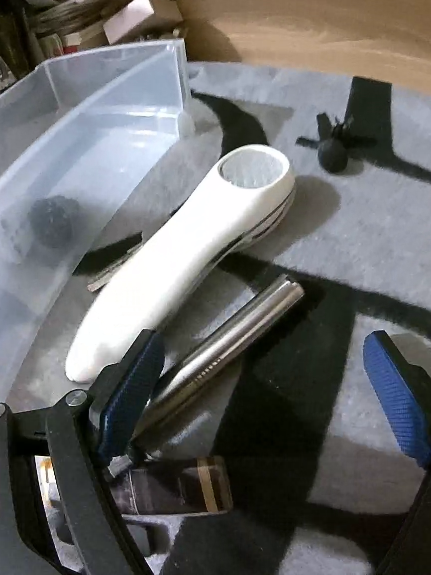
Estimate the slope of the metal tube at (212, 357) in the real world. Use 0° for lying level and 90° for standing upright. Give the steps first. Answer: Ends: right (294, 279); left (128, 431)
Axis, left to right (right, down, forward): [0.74, -0.65, 0.17]
Up: [-0.15, -0.49, -0.86]
Result: 4 deg.
